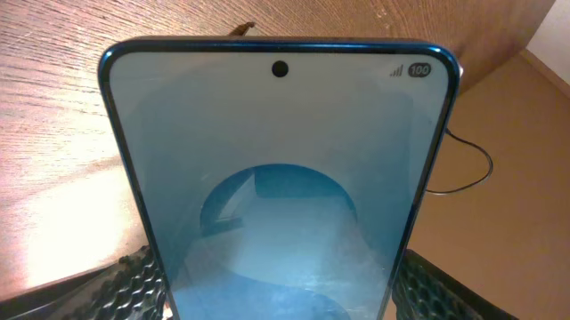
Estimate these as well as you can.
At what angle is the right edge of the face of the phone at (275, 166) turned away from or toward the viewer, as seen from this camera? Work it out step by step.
Normal (right, down, forward): [0.01, 0.49, -0.87]
Result: Toward the viewer by 1°
